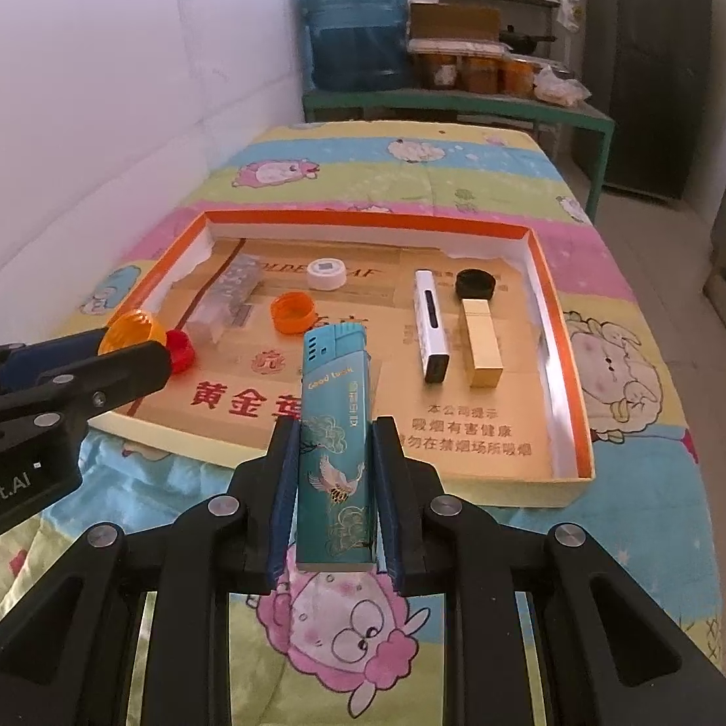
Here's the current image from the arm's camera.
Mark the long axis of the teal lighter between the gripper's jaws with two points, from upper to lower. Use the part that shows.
(334, 322) and (336, 571)

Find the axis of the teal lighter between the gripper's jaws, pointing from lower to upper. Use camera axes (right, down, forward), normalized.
(-0.04, -0.86, 0.51)

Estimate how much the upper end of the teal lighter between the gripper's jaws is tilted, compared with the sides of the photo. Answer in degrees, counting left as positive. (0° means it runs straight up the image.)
0

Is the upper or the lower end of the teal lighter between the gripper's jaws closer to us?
lower

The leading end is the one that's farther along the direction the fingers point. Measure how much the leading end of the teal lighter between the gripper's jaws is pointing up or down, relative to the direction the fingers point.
up by 39°

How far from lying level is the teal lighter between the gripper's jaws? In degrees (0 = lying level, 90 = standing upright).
11°

